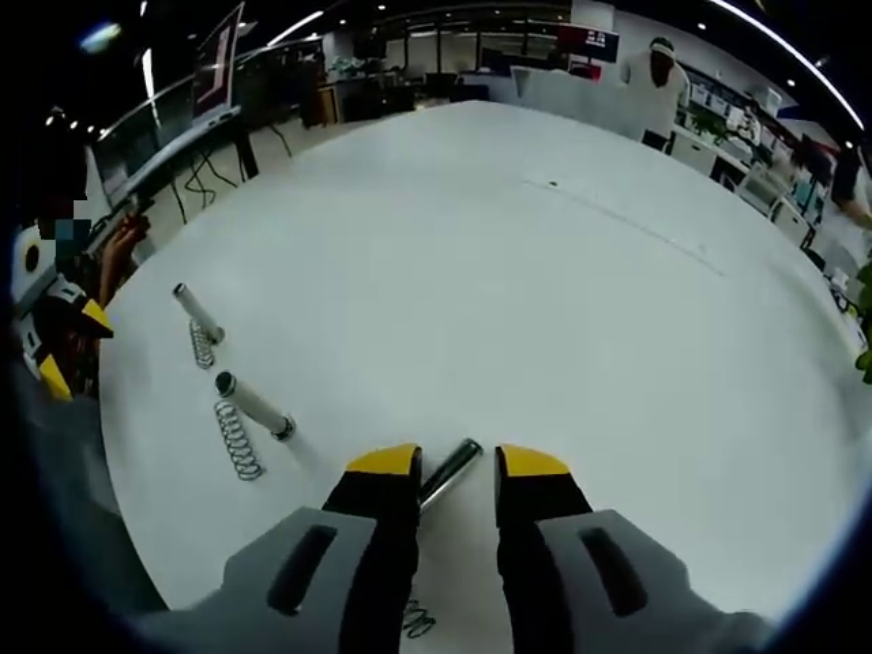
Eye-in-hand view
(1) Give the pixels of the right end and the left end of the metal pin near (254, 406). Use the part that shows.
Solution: (293, 433) and (217, 376)
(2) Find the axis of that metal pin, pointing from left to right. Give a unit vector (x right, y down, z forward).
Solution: x=0.06, y=0.60, z=0.79
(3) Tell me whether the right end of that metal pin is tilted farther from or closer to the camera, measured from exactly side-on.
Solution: Farther.
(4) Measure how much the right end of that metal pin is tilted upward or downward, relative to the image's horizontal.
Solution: Down by 37°.
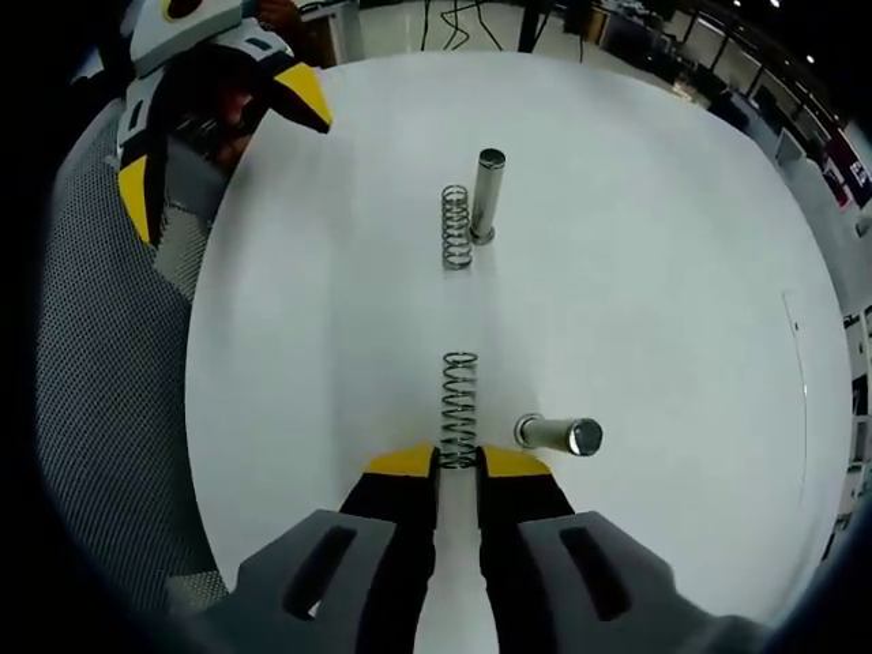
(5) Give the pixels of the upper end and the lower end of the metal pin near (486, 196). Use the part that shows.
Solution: (493, 148) and (479, 245)
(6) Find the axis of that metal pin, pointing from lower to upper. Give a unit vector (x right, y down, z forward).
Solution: x=-0.05, y=-0.29, z=-0.96
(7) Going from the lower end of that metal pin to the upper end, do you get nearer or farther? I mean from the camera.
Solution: Nearer.
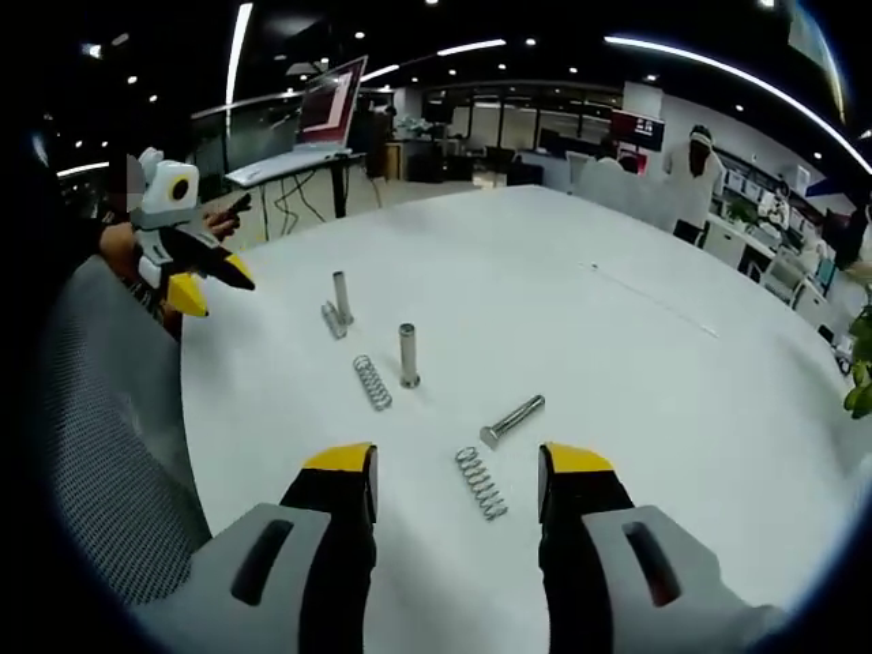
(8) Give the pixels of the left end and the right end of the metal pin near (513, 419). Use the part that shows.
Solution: (482, 441) and (543, 397)
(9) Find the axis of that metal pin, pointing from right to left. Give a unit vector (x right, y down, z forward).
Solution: x=-0.83, y=0.36, z=-0.42
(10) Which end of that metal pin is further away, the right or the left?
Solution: Right.
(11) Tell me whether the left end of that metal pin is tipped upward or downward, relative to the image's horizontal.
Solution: Down.
